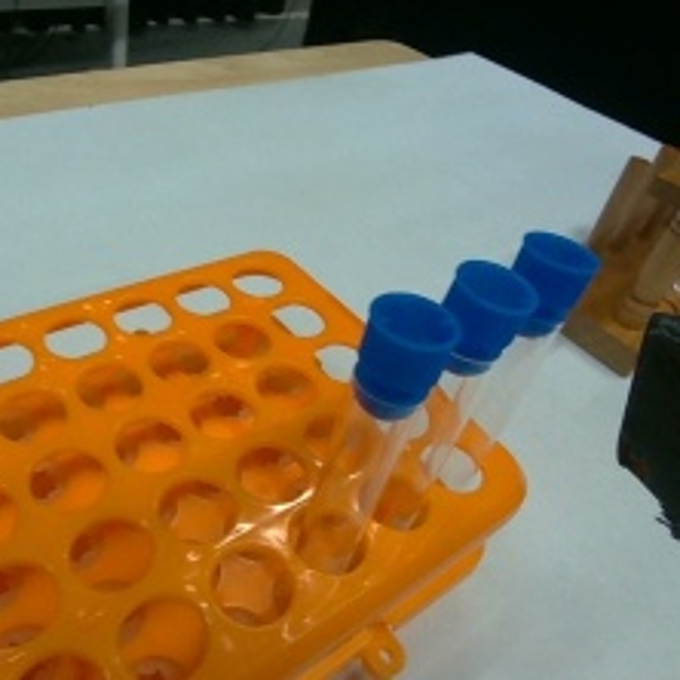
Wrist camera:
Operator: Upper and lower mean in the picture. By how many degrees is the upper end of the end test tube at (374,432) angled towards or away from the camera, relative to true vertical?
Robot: Towards the camera by 3 degrees
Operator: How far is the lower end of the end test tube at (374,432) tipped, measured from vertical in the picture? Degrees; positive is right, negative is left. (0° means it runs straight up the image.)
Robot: -23
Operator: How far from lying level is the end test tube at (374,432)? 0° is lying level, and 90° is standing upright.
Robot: 87 degrees
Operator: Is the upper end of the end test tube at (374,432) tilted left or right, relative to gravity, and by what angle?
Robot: 0 degrees
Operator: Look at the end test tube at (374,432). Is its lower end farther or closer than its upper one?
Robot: Farther
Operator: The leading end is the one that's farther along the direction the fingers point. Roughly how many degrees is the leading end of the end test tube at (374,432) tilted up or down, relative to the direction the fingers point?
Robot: Down by 64 degrees
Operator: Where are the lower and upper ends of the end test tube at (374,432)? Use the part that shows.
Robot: (316,569) and (429,299)
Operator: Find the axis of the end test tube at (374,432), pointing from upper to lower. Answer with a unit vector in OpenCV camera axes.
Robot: (-0.22, 0.70, 0.68)
